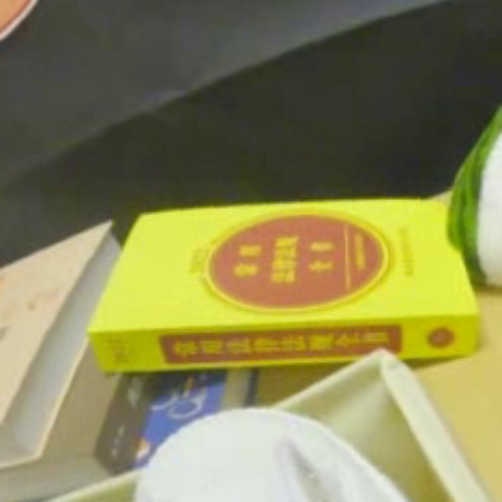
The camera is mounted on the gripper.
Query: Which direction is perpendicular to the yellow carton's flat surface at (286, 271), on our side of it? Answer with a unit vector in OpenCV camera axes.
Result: x=-0.11, y=-0.80, z=-0.59
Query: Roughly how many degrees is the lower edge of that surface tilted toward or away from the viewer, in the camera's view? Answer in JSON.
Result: {"direction": "toward", "degrees": 52}
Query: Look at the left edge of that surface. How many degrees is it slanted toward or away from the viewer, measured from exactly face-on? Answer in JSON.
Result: {"direction": "away", "degrees": 8}
